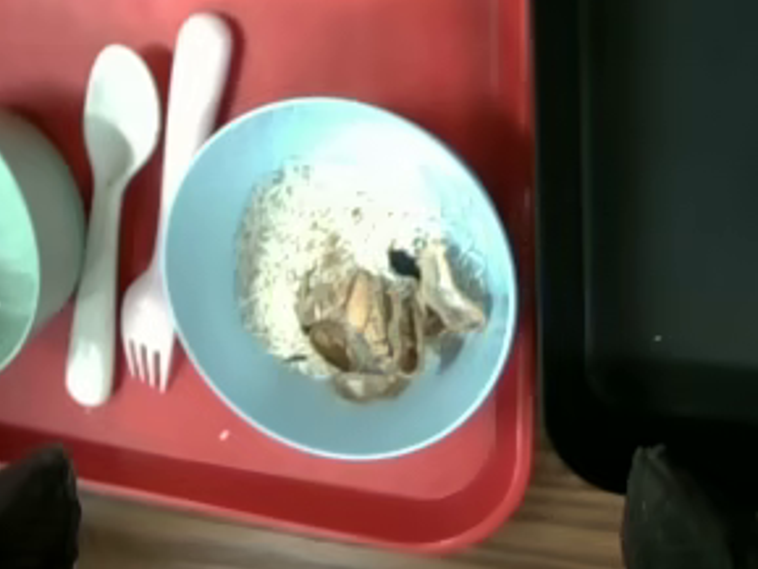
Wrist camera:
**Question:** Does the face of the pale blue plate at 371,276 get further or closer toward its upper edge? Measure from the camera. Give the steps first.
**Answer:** Normal (right, down, forward): [-0.20, 0.16, -0.97]
Result: closer

